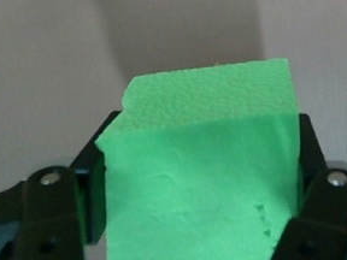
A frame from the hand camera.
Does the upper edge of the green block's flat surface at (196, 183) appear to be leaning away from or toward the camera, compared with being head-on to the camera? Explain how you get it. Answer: Normal (right, down, forward): [-0.11, 0.32, -0.94]
Result: toward the camera
